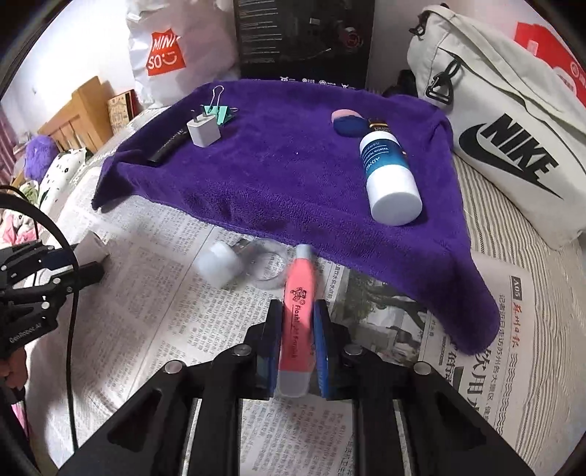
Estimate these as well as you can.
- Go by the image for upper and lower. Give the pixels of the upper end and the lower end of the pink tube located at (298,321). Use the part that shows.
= (302,244) and (293,397)
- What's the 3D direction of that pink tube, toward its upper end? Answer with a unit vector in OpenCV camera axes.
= [0.07, -0.84, 0.53]
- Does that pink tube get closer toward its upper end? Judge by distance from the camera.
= Nope
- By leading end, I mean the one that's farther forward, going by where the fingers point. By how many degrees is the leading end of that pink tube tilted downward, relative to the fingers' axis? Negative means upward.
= -46
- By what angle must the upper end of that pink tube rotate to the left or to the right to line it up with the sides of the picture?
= Turn it left by 3°
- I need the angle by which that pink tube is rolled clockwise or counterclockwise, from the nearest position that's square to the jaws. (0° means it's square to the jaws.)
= CW by 4°
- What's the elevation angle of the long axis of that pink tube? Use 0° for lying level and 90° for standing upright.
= 1°
